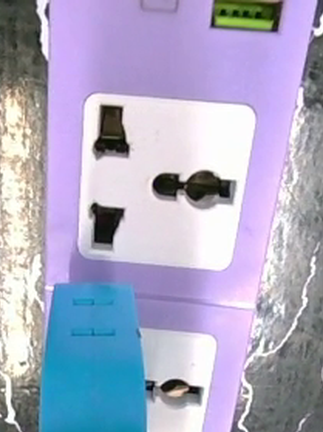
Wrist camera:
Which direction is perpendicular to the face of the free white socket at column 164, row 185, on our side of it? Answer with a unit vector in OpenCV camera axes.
(0.03, 0.26, -0.96)
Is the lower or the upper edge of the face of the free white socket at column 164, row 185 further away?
Lower
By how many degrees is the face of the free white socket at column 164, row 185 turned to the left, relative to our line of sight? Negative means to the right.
-2
